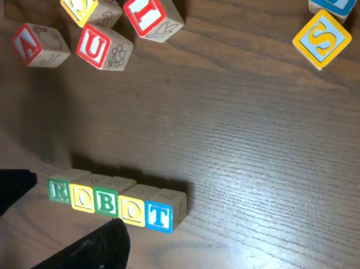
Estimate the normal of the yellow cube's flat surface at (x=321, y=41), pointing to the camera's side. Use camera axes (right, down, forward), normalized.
[-0.46, 0.24, -0.86]
